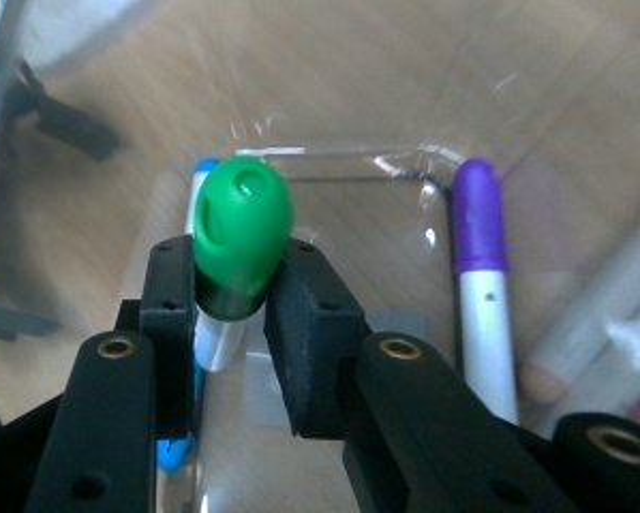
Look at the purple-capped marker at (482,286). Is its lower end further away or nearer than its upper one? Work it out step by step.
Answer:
Ends: lower (495,420); upper (470,159)
Axis, upper to lower (right, down, forward): [0.01, 0.96, -0.26]
Result: Nearer.
